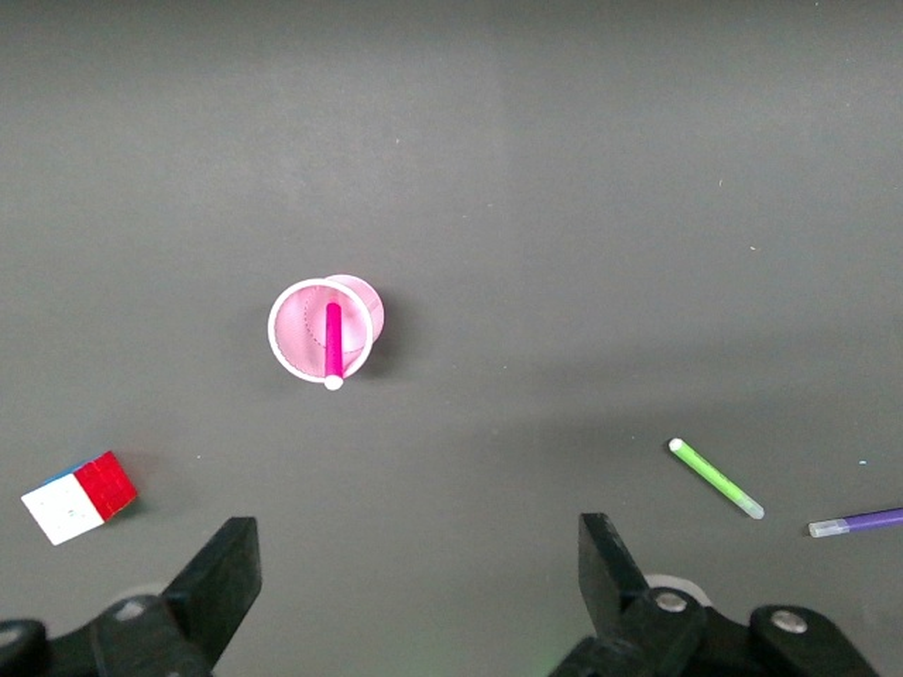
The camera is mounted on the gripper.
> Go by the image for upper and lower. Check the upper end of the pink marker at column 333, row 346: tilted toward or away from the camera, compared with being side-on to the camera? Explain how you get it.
Ends: upper column 333, row 302; lower column 334, row 389
Axis, lower to upper (right, down, forward): x=-0.15, y=-0.73, z=0.66
Result: away from the camera
